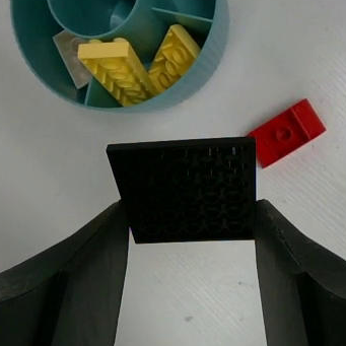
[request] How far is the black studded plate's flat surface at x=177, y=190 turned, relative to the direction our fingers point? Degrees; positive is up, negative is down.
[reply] 13
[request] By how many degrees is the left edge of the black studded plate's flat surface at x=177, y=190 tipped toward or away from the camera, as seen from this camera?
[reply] 4 degrees away
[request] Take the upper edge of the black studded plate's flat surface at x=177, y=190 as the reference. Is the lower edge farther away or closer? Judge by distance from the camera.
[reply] farther away
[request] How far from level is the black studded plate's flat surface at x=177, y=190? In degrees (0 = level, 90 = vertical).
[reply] 35 degrees
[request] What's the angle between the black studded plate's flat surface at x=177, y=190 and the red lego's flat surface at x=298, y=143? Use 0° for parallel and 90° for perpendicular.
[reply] 33 degrees
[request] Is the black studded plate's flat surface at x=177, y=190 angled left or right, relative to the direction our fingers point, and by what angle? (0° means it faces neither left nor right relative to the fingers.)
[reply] 1 degree right
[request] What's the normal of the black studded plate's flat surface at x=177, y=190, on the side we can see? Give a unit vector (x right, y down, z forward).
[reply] x=-0.06, y=0.63, z=-0.78
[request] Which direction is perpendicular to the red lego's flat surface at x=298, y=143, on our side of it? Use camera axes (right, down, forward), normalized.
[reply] x=-0.25, y=0.12, z=-0.96
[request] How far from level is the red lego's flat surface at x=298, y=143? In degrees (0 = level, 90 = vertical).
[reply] 1 degree
